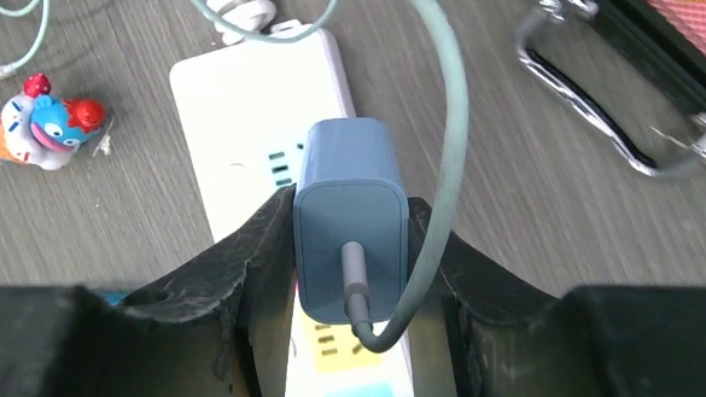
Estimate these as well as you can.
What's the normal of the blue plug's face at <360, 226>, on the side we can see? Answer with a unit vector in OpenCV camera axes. [0.00, 0.30, -0.95]
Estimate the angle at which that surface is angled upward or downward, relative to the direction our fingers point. 38 degrees up
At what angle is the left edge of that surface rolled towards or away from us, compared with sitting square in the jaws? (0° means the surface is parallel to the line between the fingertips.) 1 degree towards
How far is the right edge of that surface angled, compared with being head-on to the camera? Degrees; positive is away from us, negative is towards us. 1
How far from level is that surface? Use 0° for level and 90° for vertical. 11 degrees
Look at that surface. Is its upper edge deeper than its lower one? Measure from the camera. No
